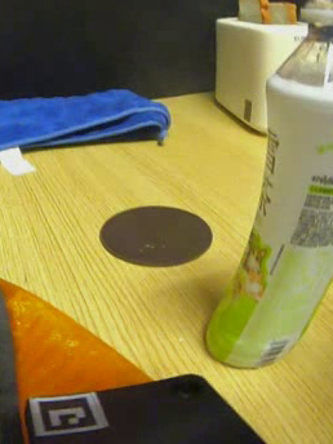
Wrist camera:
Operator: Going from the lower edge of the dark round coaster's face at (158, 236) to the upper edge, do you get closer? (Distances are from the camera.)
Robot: No.
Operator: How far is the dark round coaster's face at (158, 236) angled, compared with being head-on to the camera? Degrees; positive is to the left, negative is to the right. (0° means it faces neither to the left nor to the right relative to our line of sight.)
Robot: -7
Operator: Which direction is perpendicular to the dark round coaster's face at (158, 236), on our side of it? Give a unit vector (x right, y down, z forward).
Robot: x=0.08, y=-0.82, z=-0.57
